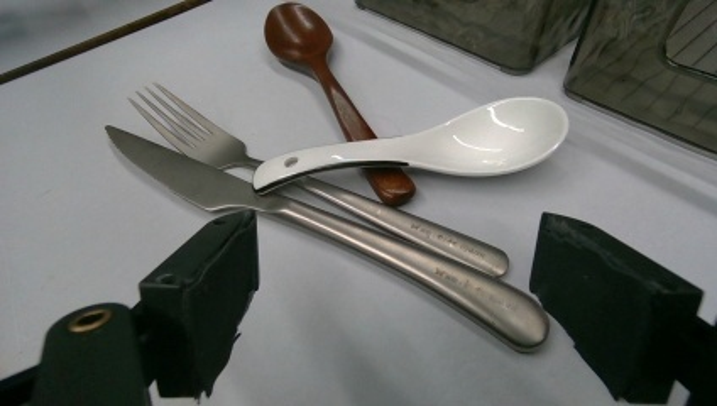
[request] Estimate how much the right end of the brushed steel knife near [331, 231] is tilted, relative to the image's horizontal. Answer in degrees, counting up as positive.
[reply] -22
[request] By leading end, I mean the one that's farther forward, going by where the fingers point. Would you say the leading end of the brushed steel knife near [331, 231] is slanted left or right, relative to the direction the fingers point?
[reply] Left.
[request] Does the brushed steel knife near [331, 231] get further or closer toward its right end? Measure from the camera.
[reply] Closer.
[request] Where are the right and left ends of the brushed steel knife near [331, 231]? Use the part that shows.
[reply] [553, 319] and [99, 139]
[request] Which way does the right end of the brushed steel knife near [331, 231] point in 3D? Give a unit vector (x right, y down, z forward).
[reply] [0.88, 0.31, -0.36]
